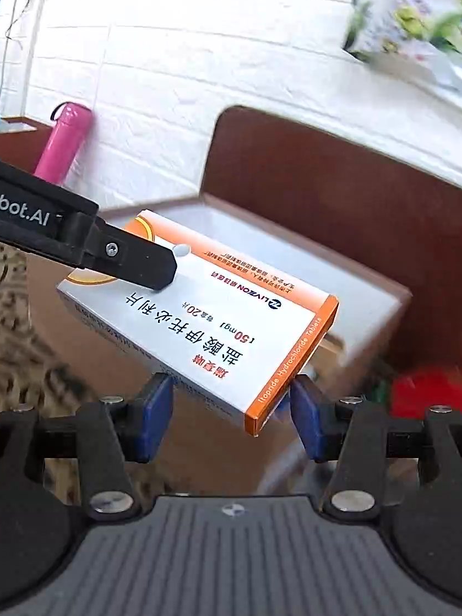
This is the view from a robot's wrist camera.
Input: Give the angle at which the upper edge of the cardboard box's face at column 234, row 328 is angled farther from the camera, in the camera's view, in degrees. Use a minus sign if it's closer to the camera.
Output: 36
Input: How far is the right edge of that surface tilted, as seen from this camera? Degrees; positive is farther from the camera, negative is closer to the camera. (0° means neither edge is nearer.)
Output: -1
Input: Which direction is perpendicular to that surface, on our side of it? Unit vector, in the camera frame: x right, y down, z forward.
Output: (-0.02, -0.62, -0.78)
